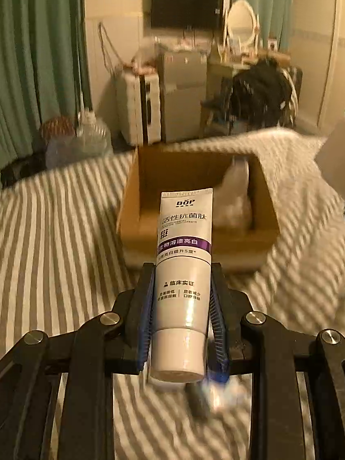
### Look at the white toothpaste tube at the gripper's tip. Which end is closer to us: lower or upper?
Lower

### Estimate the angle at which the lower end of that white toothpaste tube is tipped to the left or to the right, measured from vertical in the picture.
3° left

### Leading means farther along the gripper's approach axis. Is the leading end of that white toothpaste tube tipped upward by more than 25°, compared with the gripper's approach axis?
Yes

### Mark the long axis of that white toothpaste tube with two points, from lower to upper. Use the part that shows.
(x=176, y=384) and (x=187, y=186)

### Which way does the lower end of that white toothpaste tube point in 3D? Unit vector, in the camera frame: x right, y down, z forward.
(-0.07, 0.86, -0.51)

